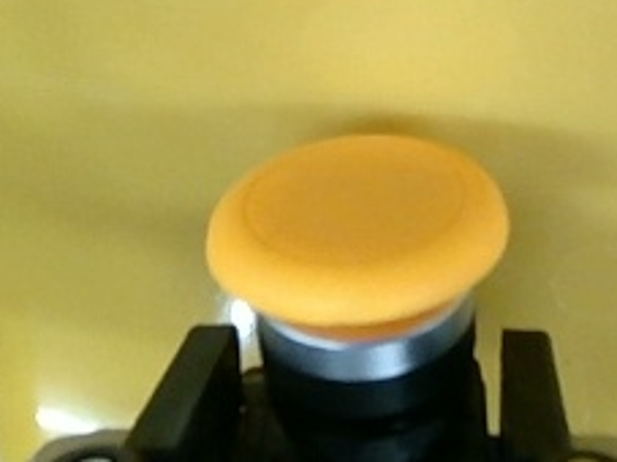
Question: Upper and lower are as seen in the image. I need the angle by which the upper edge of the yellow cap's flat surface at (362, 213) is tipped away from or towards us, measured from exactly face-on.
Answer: 52° away from us

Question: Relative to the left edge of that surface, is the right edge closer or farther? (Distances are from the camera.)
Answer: closer

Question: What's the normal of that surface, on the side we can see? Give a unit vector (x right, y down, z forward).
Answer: [-0.12, -0.77, -0.62]

